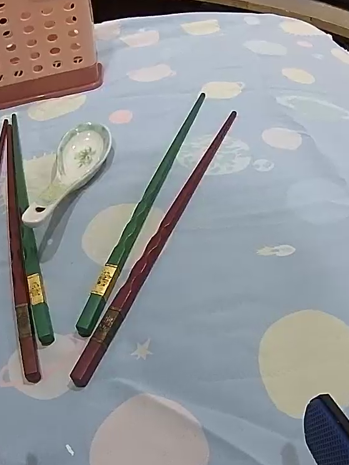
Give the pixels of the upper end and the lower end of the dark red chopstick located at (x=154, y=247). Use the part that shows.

(x=235, y=111) and (x=75, y=384)

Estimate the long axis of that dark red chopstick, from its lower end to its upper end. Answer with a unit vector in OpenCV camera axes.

[0.37, -0.67, 0.65]

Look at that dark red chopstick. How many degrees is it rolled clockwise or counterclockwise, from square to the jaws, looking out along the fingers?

clockwise by 34 deg

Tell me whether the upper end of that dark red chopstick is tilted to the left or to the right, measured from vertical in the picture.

to the right

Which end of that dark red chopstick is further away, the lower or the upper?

the upper end

